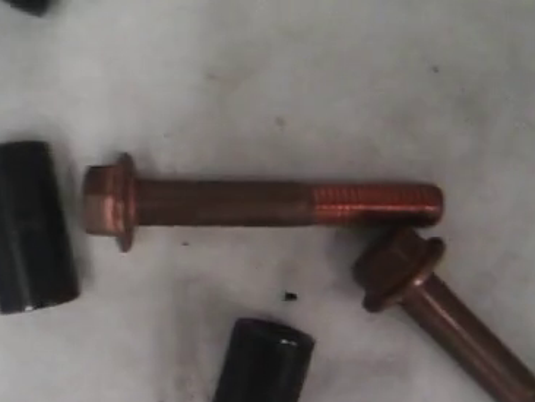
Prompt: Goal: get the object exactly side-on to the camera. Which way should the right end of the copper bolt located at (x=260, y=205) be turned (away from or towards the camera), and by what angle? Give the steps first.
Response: Ends: right (x=443, y=205); left (x=83, y=204)
Axis, left to right (right, down, forward): [1.00, 0.01, 0.07]
Result: turn it towards the camera by 3 degrees

